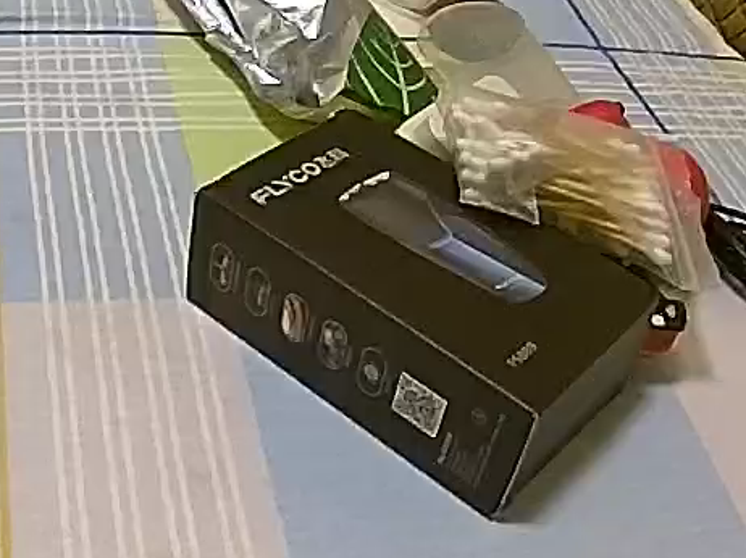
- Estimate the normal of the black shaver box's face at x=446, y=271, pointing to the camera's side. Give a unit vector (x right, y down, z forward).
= [0.20, -0.74, -0.64]
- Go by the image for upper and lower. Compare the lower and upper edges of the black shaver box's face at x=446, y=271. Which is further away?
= Upper.
